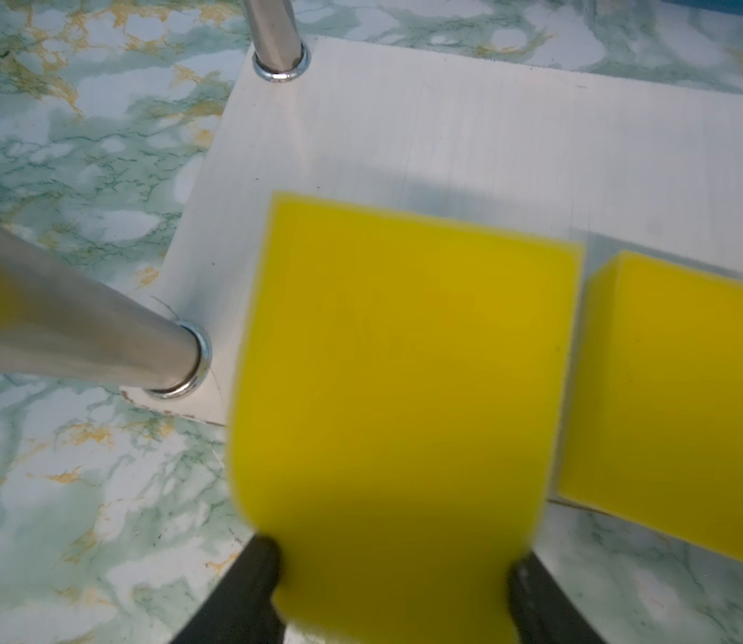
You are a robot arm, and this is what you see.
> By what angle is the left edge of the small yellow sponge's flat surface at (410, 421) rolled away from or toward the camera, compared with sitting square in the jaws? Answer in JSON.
{"direction": "away", "degrees": 6}
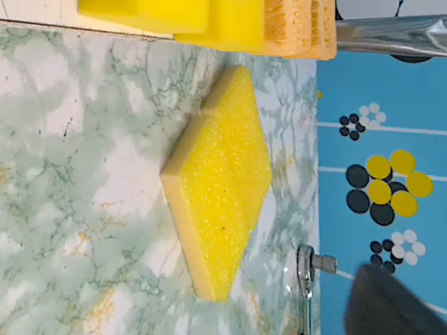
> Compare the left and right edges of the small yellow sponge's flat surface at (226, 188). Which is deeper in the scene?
Right
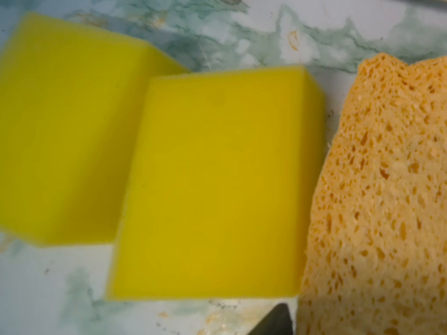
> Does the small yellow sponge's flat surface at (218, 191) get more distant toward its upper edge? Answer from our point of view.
Yep
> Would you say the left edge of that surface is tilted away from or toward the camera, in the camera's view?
Away
